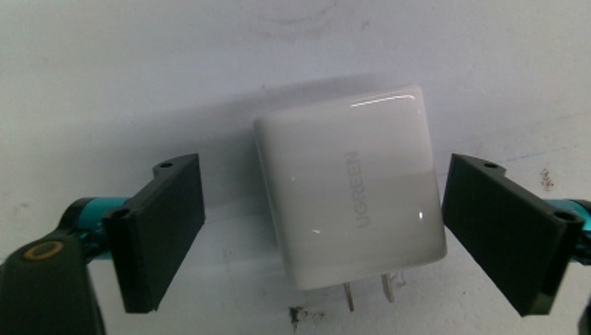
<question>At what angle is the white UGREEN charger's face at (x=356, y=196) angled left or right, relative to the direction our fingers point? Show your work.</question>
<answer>Normal (right, down, forward): (0.02, 0.09, -1.00)
Fingers: (0.00, -0.30, 0.95)
Result: Right by 1 degree.</answer>
